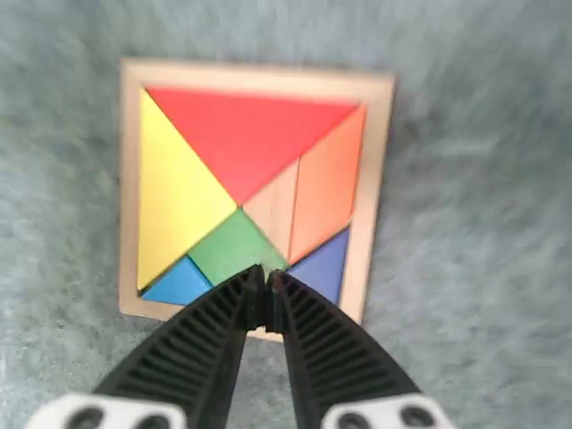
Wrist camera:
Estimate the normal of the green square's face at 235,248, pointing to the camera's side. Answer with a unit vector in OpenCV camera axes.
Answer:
(-0.23, 0.18, -0.95)
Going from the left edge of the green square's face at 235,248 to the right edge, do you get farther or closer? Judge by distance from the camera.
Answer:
Closer
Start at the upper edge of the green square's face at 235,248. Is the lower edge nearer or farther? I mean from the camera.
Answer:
Farther
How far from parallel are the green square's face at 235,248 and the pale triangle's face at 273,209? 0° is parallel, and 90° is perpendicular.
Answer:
1 degree
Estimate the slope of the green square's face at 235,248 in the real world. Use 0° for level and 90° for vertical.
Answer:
1 degree
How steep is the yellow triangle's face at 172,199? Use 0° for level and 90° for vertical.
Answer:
0 degrees
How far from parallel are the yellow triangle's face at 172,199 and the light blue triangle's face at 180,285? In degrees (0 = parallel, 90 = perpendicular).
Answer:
2 degrees
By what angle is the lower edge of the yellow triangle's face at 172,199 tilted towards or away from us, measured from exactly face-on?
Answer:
Away from us by 10 degrees
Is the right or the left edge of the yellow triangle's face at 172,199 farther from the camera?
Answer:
The left edge
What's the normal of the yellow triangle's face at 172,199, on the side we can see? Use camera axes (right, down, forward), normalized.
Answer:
(-0.23, 0.18, -0.96)
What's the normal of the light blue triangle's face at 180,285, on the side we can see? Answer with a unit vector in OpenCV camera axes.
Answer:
(-0.21, 0.20, -0.96)
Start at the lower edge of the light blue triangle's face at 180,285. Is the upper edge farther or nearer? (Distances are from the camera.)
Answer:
Nearer
